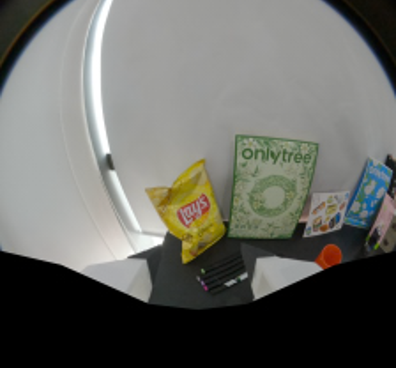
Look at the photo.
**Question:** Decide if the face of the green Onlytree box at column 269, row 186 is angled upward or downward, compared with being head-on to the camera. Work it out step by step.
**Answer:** Normal (right, down, forward): (-0.20, 0.43, -0.88)
Result: Down

